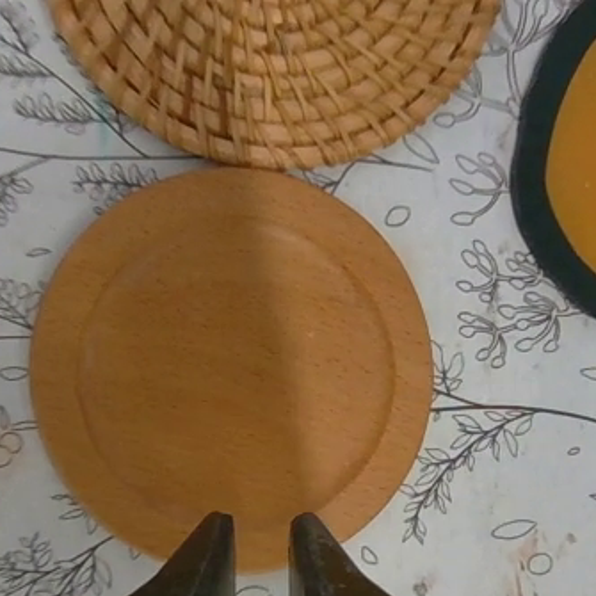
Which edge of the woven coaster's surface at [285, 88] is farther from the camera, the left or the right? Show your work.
Normal (right, down, forward): x=0.16, y=-0.10, z=-0.98
Result: The right edge
